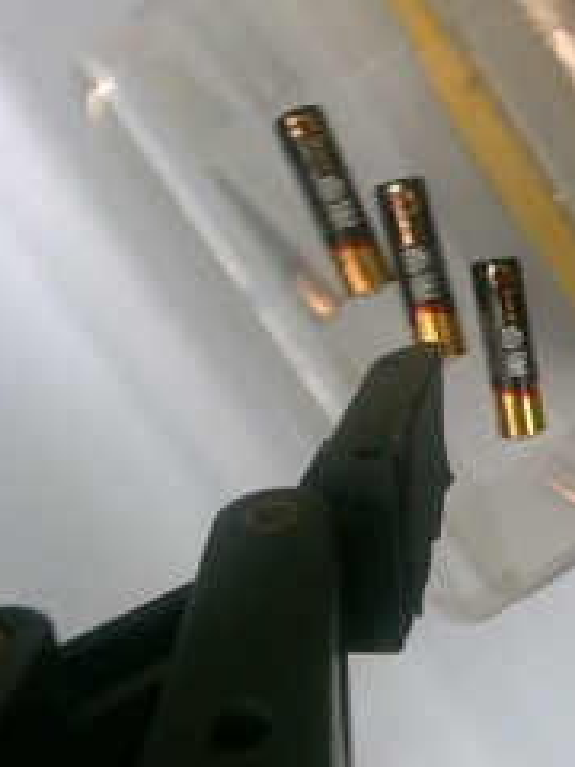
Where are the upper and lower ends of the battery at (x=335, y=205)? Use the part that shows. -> (x=293, y=109) and (x=374, y=292)
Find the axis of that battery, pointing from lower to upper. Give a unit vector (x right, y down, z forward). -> [-0.41, -0.91, -0.02]
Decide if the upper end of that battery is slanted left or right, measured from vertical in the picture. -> Left
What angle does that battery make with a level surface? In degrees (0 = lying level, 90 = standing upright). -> 1 degree
